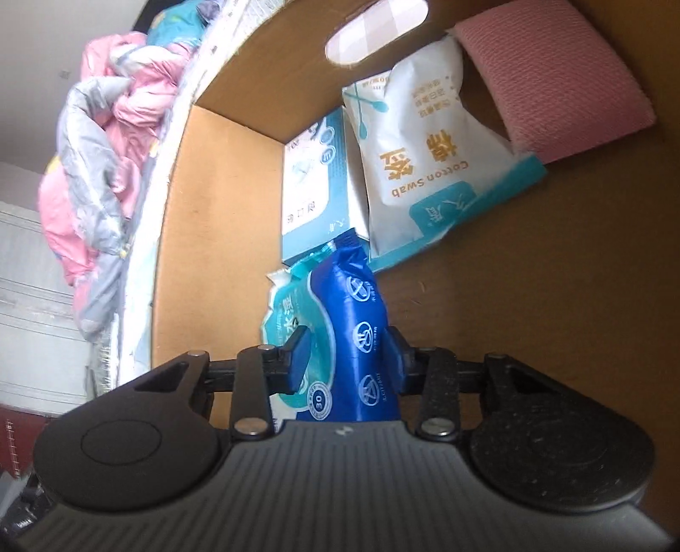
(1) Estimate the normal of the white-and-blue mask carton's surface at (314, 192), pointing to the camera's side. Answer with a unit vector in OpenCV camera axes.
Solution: x=-0.67, y=-0.17, z=-0.72
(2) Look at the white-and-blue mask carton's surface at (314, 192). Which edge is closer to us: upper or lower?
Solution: the lower edge
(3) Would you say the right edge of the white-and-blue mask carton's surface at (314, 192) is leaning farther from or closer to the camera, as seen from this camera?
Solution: closer to the camera
